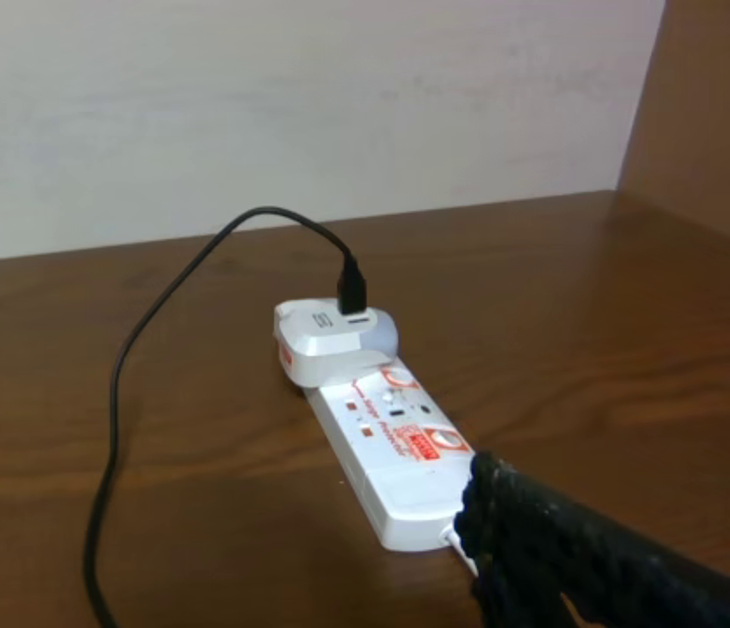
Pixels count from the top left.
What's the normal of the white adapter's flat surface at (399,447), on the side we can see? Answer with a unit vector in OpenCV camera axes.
[0.06, -0.85, -0.53]
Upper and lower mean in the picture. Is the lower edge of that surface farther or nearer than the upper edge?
Nearer
